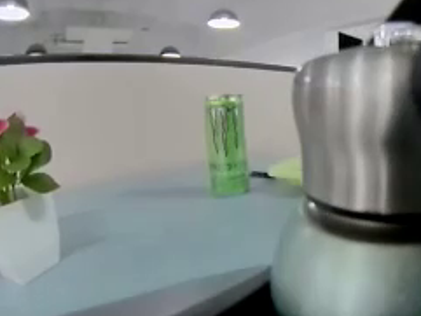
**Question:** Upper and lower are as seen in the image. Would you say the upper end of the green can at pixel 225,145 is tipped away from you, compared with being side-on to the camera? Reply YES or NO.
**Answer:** NO

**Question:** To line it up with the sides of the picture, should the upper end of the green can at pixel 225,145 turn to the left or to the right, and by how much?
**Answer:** Turn it right by 5 degrees

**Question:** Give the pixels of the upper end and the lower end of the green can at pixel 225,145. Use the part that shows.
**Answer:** 222,94 and 231,195

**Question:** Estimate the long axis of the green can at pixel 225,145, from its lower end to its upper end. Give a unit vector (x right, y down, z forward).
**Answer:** x=-0.12, y=-0.97, z=-0.20

